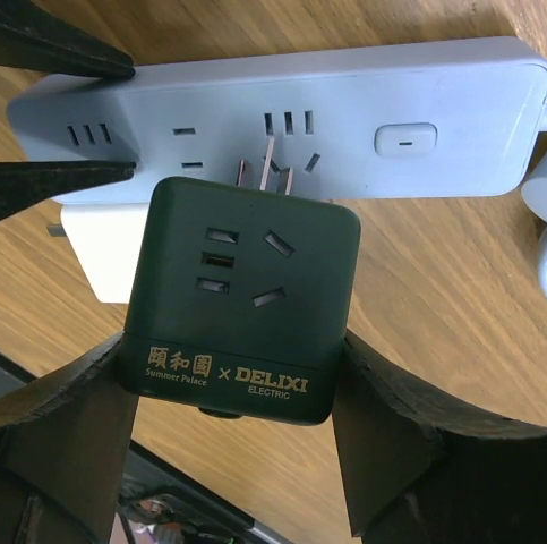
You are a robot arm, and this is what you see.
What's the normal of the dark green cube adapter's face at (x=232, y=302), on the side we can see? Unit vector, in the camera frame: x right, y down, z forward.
x=0.08, y=-0.13, z=-0.99

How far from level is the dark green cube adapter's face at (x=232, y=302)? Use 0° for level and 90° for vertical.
50°.

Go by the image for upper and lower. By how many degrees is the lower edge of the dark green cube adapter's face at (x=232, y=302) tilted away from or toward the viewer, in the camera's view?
4° toward the viewer.

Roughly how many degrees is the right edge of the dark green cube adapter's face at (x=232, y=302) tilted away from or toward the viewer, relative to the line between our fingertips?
2° away from the viewer.

